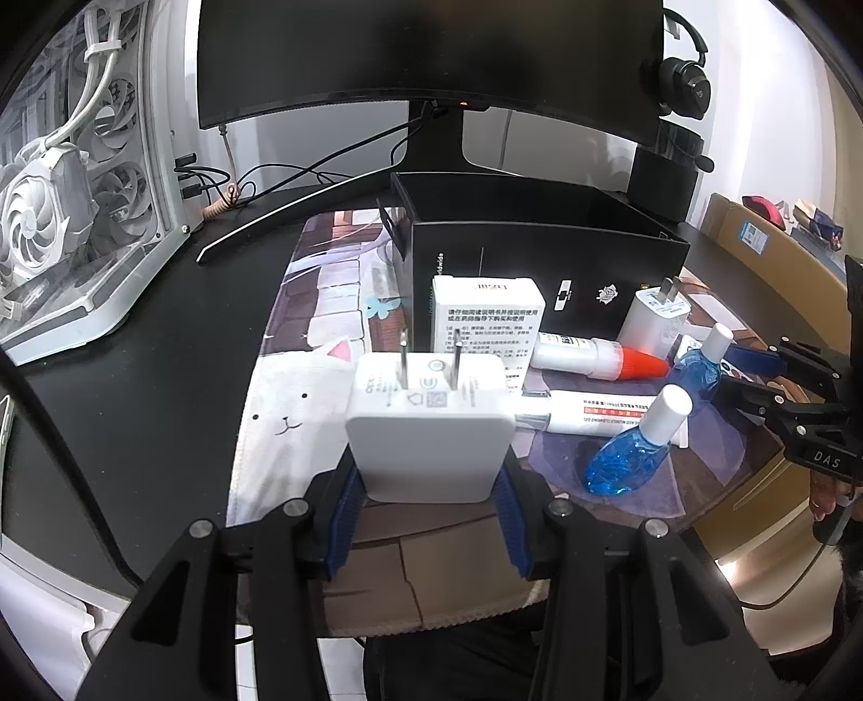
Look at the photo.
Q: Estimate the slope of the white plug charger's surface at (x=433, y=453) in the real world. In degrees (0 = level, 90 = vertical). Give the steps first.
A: Normal (right, down, forward): [-0.02, 0.64, -0.77]
Up: [0.03, -0.75, -0.66]
Result: 88 deg
